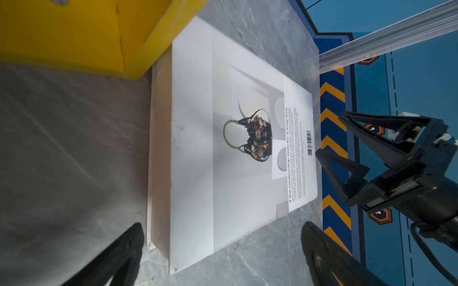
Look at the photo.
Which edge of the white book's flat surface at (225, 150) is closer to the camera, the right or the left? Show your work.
Normal (right, down, forward): x=0.71, y=-0.06, z=-0.70
Result: The left edge.

